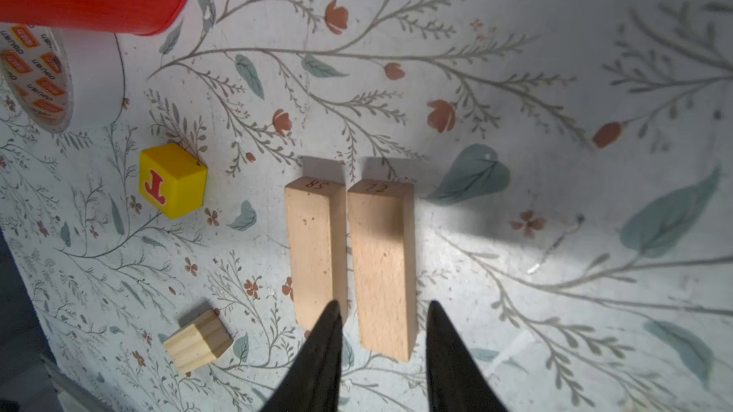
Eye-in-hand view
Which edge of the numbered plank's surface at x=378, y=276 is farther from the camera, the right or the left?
left
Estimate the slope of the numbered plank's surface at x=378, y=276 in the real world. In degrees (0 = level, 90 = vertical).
1°
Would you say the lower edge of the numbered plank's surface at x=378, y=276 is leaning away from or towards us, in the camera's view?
away
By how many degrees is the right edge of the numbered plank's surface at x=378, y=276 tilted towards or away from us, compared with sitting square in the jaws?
22° towards
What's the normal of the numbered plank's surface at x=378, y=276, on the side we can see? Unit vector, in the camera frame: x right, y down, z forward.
x=-0.41, y=0.40, z=-0.82
